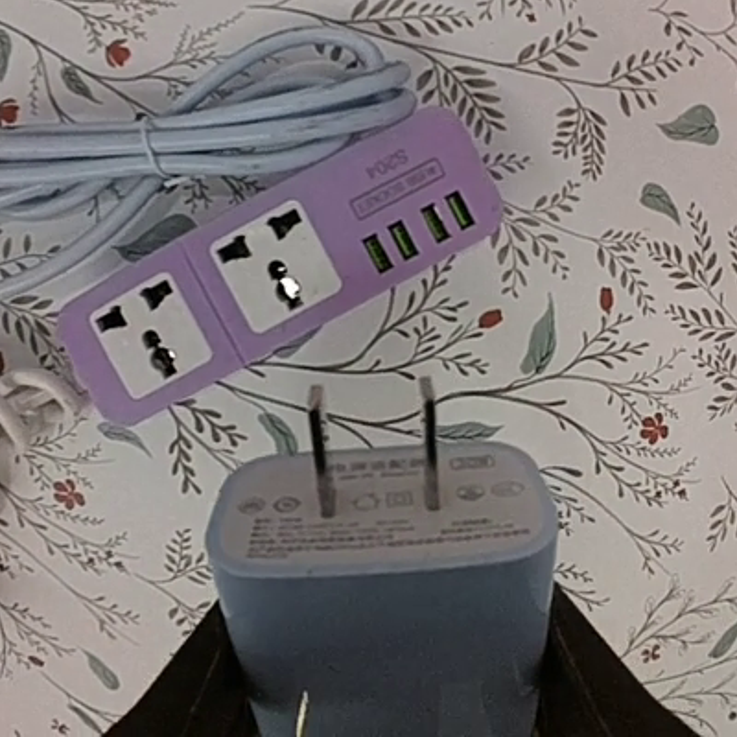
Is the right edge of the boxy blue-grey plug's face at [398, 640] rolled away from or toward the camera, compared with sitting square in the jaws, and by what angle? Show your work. Normal (right, down, forward): x=-0.02, y=0.38, z=-0.92
Line between the fingertips: x=1.00, y=-0.02, z=-0.04
Result: 0 deg
